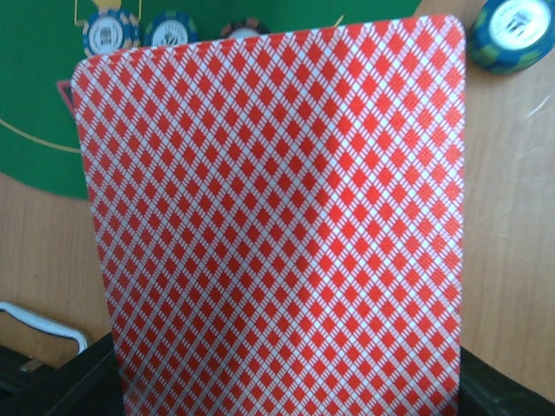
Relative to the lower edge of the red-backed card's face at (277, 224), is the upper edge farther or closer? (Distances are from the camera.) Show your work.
Normal (right, down, forward): x=-0.13, y=0.15, z=-0.98
Result: closer

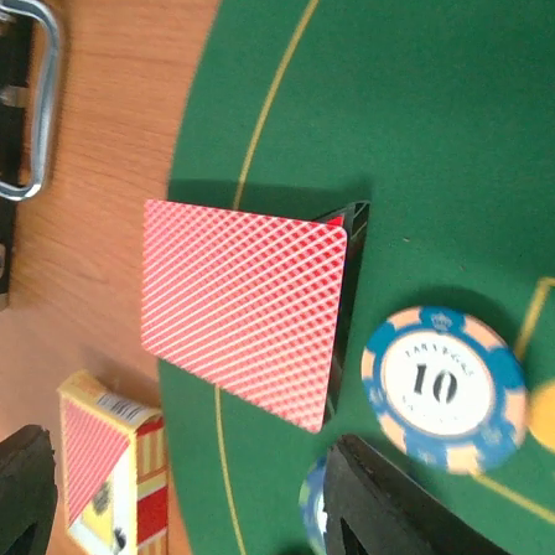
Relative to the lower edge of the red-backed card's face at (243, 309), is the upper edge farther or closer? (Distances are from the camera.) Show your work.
Normal (right, down, forward): x=-0.59, y=0.12, z=-0.80
Result: closer

